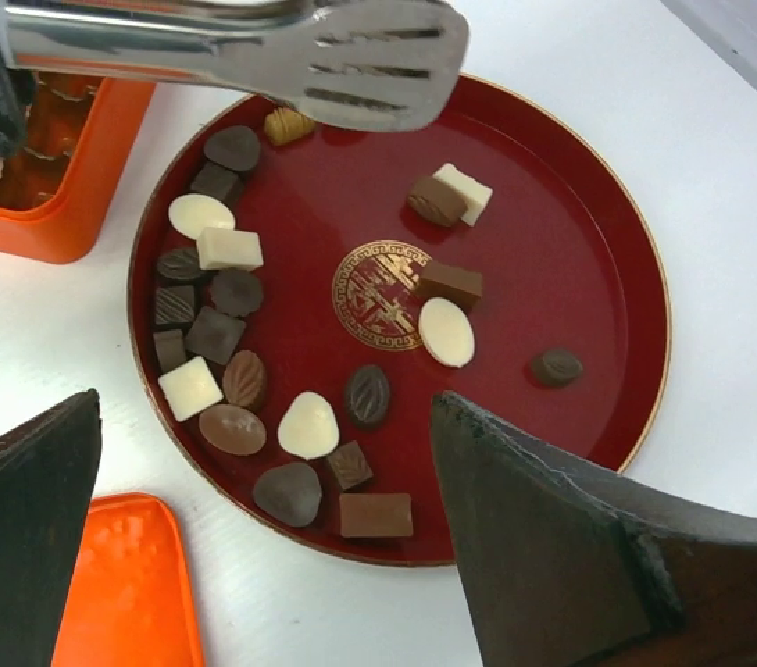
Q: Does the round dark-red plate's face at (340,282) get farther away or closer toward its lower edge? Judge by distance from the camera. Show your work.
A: Normal (right, down, forward): (0.18, -0.33, -0.93)
Result: closer
